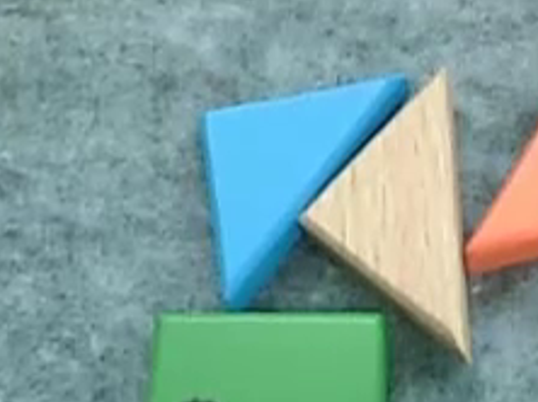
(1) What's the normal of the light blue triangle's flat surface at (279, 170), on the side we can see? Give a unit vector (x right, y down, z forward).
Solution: (-0.18, -0.41, -0.89)
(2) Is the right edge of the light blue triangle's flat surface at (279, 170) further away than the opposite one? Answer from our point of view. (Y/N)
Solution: N
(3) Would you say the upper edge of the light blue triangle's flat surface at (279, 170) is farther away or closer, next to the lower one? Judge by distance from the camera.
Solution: farther away
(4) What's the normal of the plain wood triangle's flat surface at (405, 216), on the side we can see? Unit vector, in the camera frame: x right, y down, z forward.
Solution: (-0.25, -0.43, -0.87)
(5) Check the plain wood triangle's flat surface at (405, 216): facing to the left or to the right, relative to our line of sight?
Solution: left
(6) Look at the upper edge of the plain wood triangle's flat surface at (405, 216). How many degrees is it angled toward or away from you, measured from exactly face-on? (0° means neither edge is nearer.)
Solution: 25 degrees away
